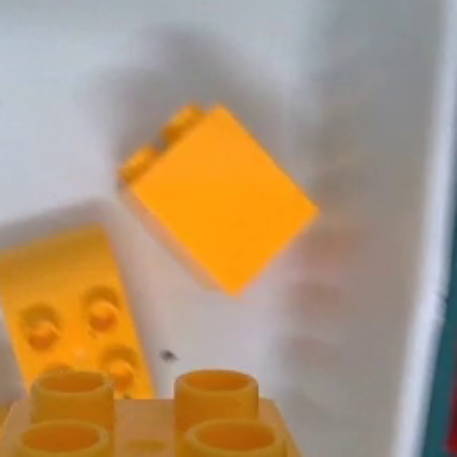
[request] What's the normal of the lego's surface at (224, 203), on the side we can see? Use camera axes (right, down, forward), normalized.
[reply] [0.21, -0.01, -0.98]
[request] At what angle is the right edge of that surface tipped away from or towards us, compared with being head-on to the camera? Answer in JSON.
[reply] {"direction": "away", "degrees": 12}
